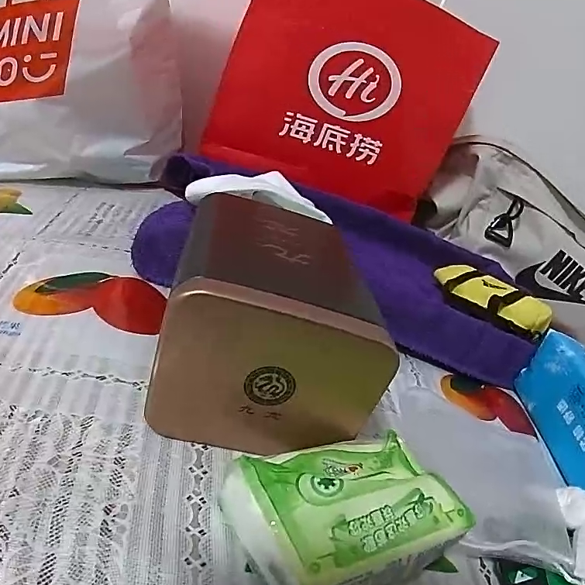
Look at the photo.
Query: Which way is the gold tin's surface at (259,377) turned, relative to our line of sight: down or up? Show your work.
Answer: Normal (right, down, forward): x=0.10, y=0.42, z=-0.90
Result: down
